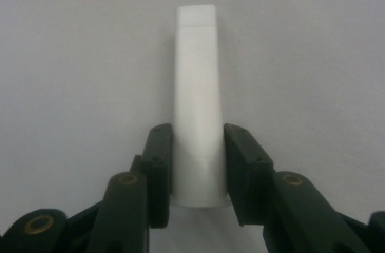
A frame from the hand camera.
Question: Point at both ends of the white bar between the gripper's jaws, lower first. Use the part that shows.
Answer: (199, 207) and (195, 5)

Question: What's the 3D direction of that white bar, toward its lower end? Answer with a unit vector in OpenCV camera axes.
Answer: (0.01, 0.97, -0.24)

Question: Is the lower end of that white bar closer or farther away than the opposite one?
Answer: Closer.

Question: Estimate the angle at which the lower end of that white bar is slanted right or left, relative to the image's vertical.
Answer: Right by 1 degree.

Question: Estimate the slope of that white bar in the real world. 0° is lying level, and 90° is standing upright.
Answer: 4 degrees.

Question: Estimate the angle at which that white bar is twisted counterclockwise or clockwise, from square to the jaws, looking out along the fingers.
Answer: 0 degrees.

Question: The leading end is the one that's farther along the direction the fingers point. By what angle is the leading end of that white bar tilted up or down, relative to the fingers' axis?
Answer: Up by 58 degrees.

